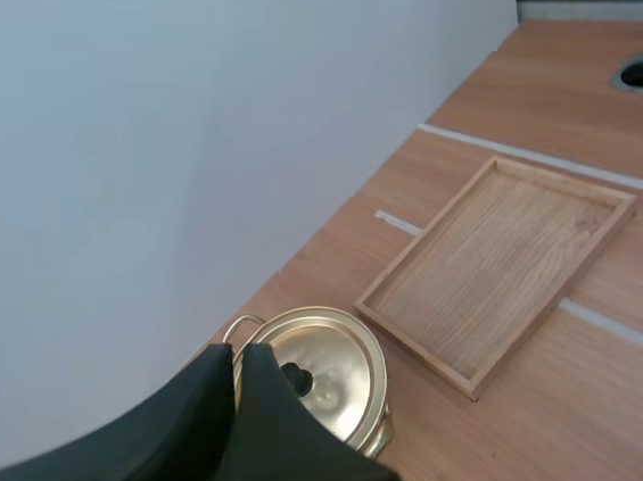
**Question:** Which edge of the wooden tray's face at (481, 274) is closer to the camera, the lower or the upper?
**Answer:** Lower

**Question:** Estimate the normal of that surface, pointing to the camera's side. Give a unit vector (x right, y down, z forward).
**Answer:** (-0.37, -0.59, -0.71)

